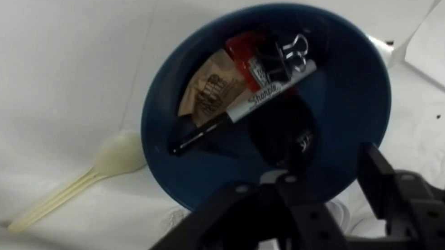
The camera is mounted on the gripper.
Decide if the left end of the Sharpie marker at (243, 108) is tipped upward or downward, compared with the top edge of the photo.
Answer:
Down.
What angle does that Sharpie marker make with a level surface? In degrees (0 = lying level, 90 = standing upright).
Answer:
19 deg.
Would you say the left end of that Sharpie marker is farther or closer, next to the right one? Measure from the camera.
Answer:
Closer.
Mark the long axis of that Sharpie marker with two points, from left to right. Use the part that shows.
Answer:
(169, 152) and (316, 65)
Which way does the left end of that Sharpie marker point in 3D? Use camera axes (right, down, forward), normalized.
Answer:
x=-0.85, y=0.51, z=-0.15
